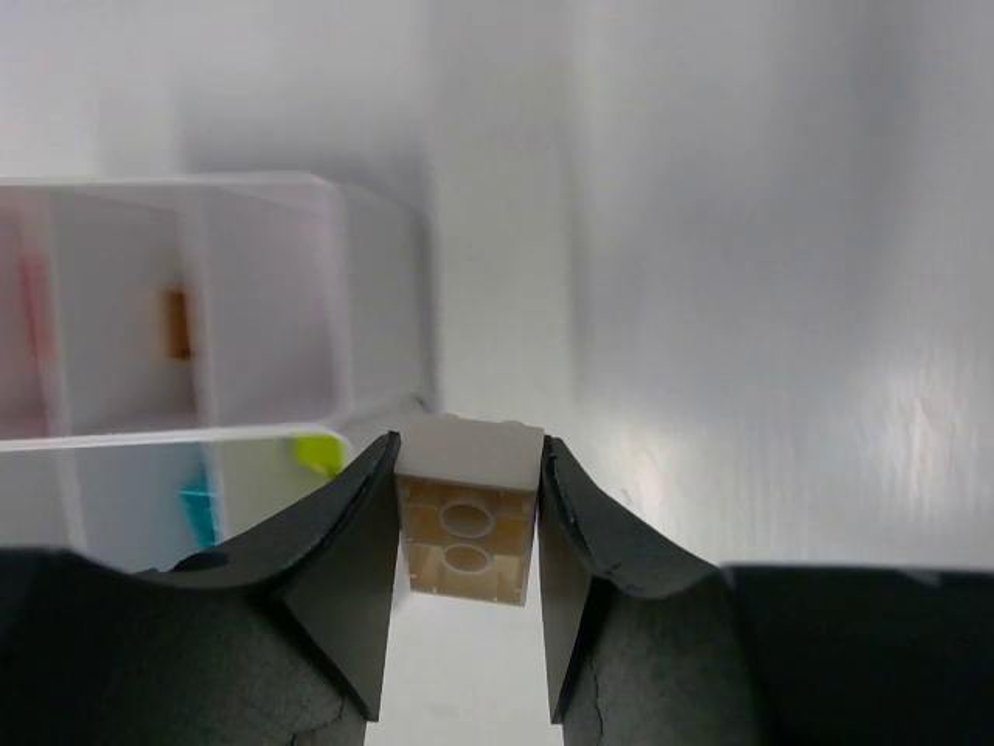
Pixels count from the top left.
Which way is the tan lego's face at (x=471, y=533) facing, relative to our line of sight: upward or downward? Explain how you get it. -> Normal (right, down, forward): x=-0.13, y=0.60, z=-0.79
Result: downward
